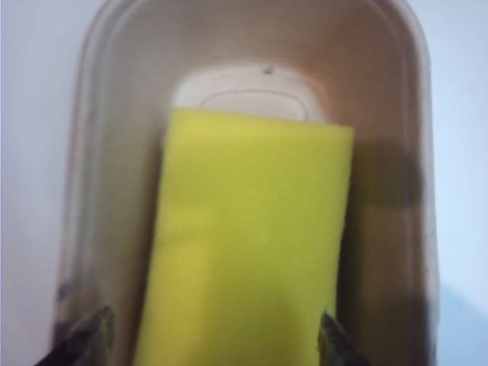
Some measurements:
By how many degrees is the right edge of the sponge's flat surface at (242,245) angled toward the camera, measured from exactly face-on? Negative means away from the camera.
2
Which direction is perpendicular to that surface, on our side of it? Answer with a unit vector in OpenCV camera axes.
[-0.03, -0.13, -0.99]
